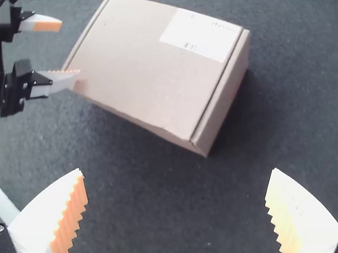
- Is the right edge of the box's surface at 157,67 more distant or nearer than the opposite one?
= nearer
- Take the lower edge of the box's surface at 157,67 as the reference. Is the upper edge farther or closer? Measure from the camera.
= farther
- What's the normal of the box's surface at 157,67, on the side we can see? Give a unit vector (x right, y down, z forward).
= x=-0.30, y=-0.20, z=-0.93
